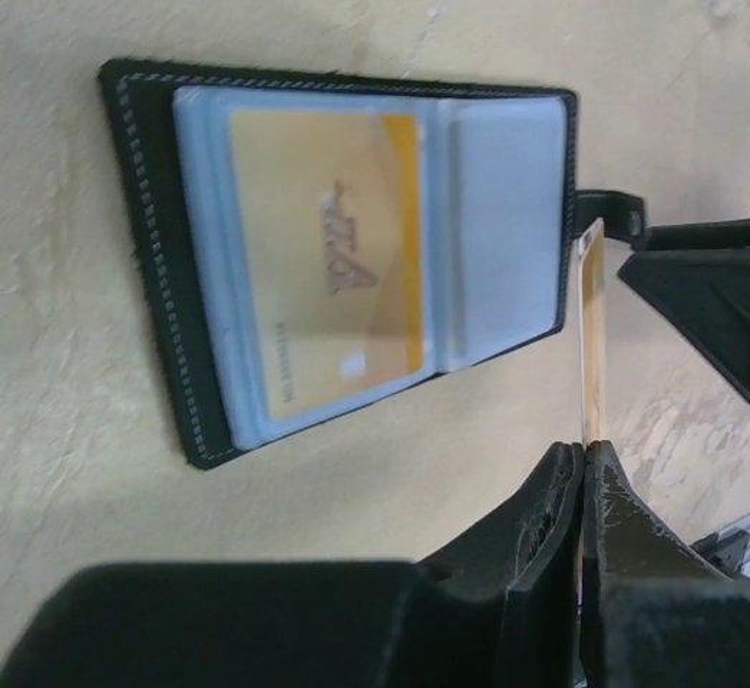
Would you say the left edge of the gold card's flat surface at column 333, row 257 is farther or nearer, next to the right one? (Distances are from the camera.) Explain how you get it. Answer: Normal (right, down, forward): (0.55, 0.31, -0.78)
Result: nearer
